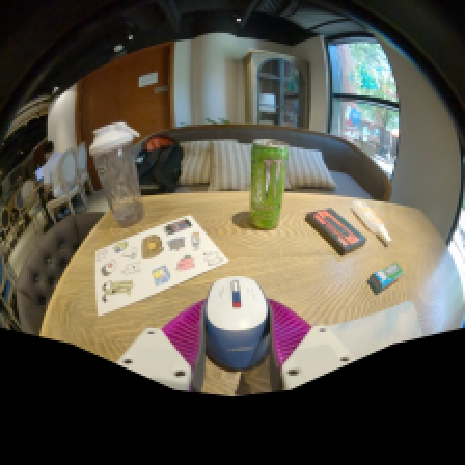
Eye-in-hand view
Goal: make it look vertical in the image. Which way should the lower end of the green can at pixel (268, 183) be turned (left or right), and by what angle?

turn it right by 5 degrees

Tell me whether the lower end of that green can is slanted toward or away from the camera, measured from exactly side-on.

away from the camera

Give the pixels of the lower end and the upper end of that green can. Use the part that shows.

(263, 228) and (270, 139)

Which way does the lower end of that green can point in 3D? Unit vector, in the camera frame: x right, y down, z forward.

[0.01, 0.80, 0.60]

